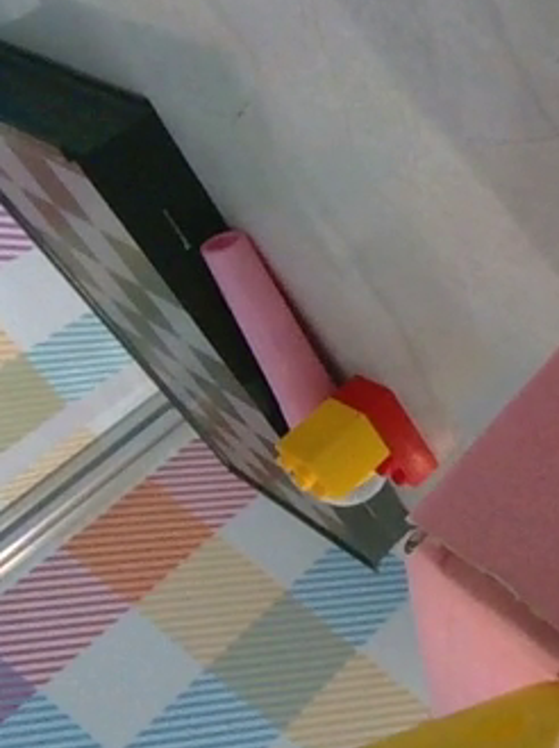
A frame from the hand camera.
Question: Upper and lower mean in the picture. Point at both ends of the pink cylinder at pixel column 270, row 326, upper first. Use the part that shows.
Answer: column 221, row 233 and column 316, row 414

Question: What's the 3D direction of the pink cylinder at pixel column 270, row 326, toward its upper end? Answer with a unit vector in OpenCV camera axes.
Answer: (-0.38, -0.78, -0.49)

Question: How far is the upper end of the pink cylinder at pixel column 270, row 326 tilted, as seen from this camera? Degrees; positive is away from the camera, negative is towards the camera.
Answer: -27

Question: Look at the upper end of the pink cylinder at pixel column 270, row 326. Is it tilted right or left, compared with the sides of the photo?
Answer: left

